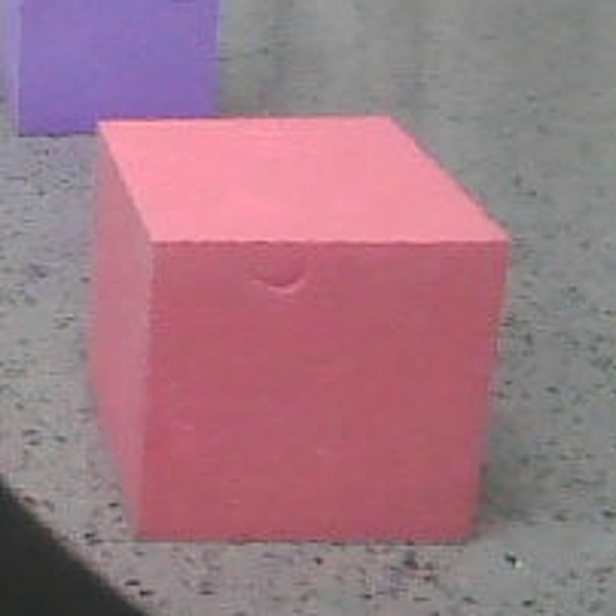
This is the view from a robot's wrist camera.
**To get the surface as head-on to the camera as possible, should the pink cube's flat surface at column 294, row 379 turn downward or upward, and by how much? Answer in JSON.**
{"turn": "up", "degrees": 32}

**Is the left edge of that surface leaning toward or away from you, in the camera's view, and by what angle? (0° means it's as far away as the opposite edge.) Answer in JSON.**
{"direction": "toward", "degrees": 16}

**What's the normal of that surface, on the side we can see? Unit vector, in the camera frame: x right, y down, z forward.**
[0.24, 0.48, -0.84]

